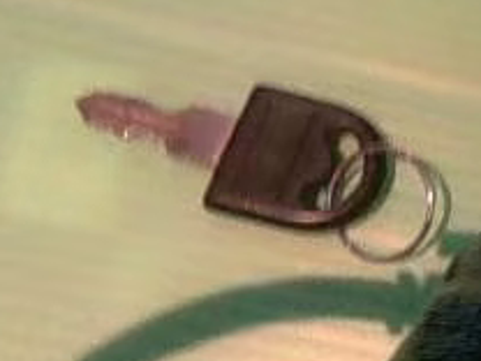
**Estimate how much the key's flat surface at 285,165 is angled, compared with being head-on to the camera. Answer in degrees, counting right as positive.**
-9

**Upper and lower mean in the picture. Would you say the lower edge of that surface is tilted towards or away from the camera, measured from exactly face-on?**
towards the camera

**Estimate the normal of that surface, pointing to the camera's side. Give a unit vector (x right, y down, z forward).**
(-0.19, -0.36, -0.91)

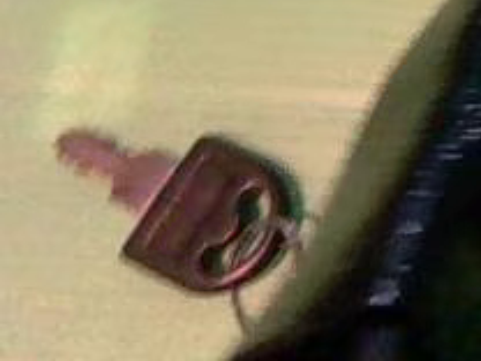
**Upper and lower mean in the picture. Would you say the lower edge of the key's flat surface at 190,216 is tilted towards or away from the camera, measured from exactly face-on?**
towards the camera

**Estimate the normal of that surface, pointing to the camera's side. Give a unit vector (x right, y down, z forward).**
(-0.42, -0.26, -0.87)

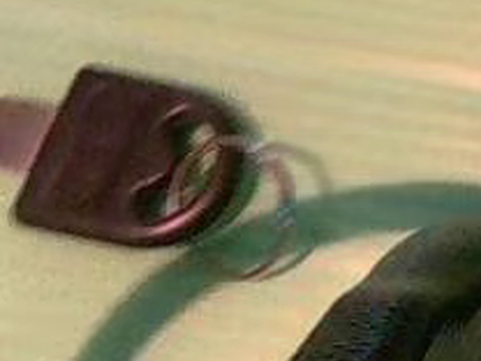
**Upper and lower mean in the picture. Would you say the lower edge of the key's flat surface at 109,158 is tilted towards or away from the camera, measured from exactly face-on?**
towards the camera

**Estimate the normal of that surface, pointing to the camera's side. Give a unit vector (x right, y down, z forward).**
(-0.35, -0.35, -0.87)

